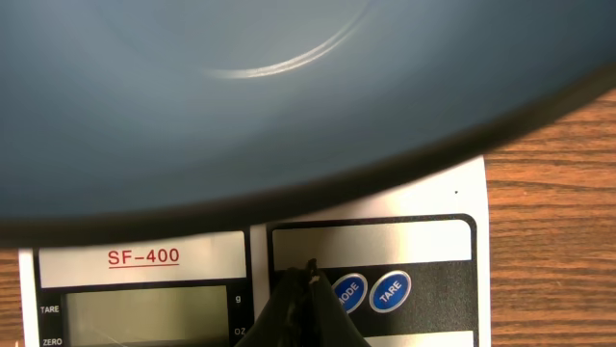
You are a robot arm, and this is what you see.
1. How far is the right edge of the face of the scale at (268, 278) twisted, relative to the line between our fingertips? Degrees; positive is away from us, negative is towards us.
2
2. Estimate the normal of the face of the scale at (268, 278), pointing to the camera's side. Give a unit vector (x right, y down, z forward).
(0.03, 0.01, -1.00)
